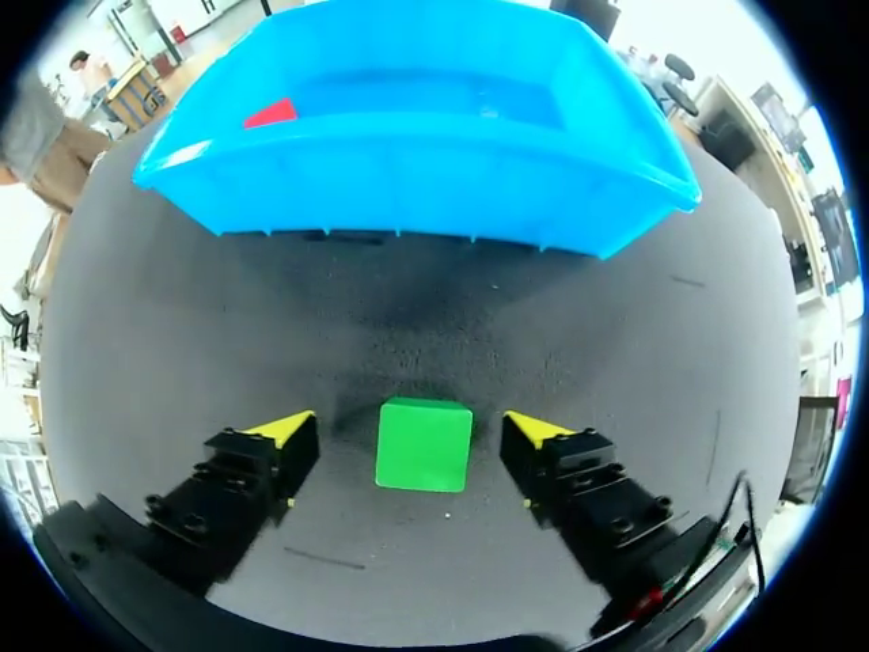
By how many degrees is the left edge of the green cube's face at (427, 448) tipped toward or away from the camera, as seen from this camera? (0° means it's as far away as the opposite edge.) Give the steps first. Normal (right, down, forward): (0.06, -0.16, -0.99)
Result: 2° toward
